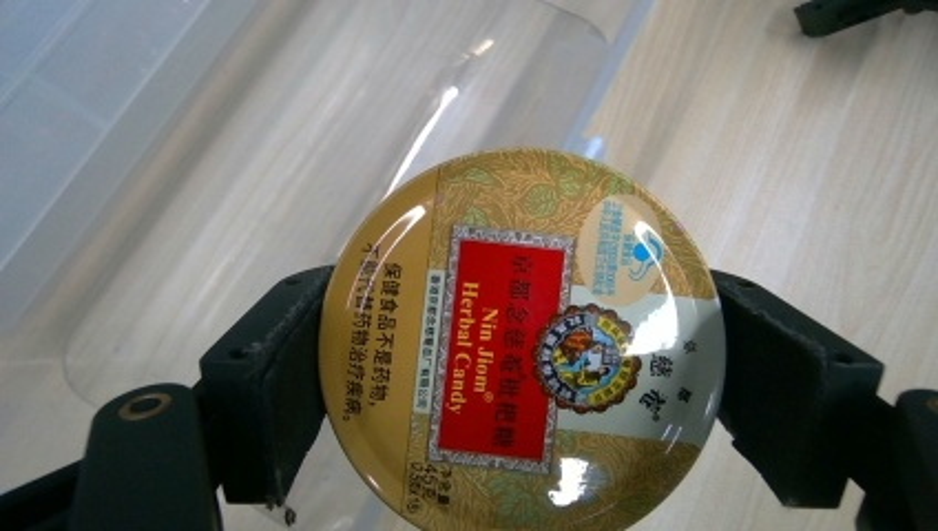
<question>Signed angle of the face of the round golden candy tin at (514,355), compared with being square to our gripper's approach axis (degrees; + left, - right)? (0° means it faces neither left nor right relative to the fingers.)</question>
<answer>2</answer>
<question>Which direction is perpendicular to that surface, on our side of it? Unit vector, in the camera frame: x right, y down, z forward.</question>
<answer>[-0.03, -0.05, -1.00]</answer>
